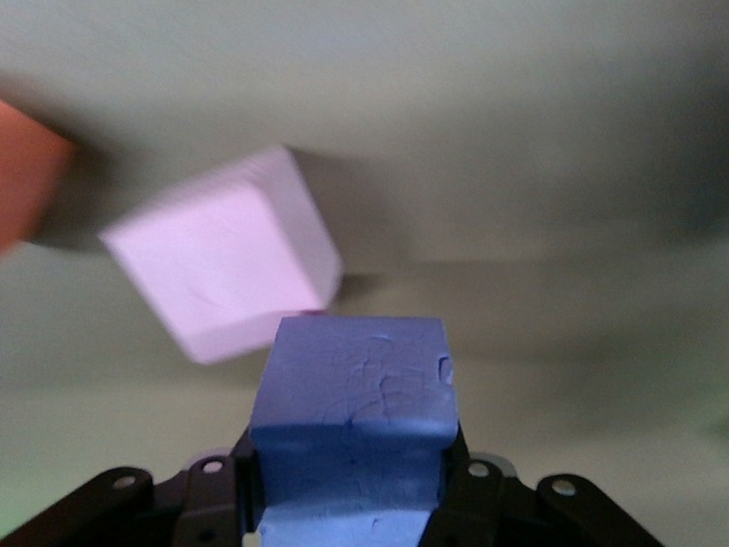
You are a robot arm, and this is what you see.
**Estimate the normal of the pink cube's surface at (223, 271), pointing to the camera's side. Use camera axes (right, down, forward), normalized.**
x=-0.03, y=0.44, z=-0.90

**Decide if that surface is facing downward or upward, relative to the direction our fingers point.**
Down

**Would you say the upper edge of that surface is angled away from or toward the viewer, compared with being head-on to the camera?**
Toward

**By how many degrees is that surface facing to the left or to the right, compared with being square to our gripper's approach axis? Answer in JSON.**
{"direction": "none", "degrees": 0}

